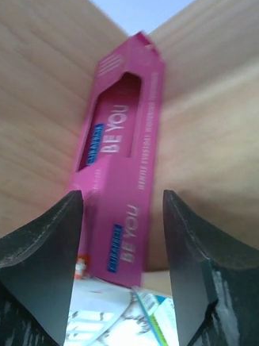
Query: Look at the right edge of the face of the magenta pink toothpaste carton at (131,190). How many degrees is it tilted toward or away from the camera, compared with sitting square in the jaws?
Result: 38° away from the camera
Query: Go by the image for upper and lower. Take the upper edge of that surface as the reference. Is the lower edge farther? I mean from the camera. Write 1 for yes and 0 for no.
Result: 0
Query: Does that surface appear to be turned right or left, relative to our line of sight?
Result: right
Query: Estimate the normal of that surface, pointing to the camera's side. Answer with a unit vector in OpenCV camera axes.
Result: [0.59, -0.31, -0.74]
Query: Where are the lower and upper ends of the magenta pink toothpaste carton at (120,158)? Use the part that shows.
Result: (105,284) and (134,32)
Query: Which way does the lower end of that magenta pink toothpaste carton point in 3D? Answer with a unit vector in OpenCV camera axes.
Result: [-0.08, 0.86, -0.51]
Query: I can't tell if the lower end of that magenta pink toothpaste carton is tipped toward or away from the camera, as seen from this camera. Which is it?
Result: toward the camera
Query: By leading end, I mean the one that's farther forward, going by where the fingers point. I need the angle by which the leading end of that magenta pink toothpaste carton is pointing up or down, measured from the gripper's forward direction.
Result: 6° up
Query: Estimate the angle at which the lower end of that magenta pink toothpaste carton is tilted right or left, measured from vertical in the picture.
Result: 7° left
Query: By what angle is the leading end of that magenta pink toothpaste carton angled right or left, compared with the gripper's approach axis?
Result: 5° right
